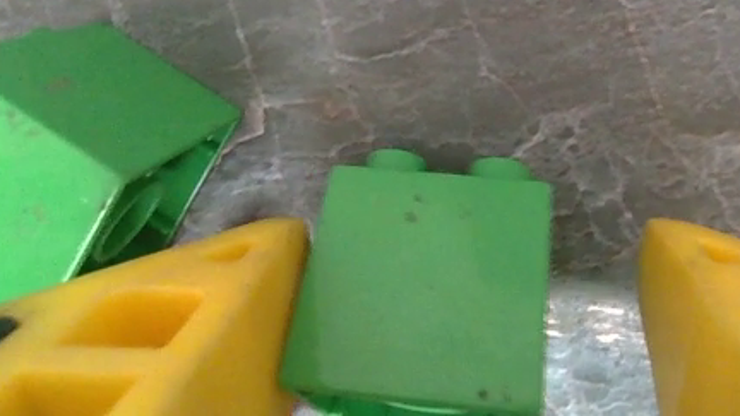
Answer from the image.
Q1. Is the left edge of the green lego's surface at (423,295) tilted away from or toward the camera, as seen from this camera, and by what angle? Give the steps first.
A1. Normal (right, down, forward): [-0.15, -0.33, -0.93]
Result: Away by 5 degrees.

